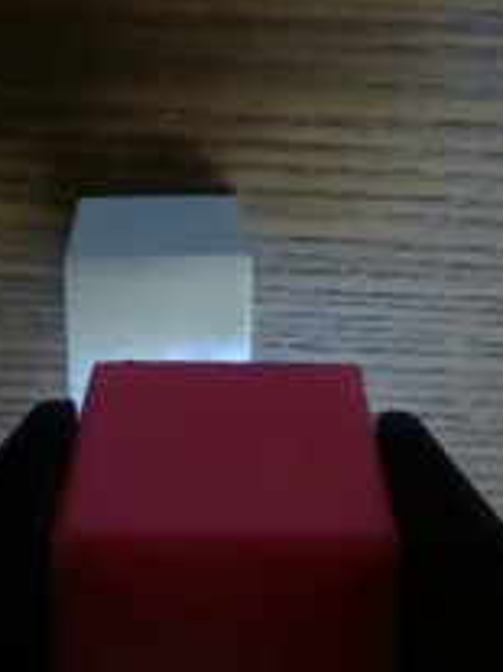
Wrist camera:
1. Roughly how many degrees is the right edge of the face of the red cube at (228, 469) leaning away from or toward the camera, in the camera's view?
5 degrees away from the camera
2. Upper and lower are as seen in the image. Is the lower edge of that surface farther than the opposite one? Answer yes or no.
No
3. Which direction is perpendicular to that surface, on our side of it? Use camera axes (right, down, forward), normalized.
x=0.06, y=-0.86, z=-0.51
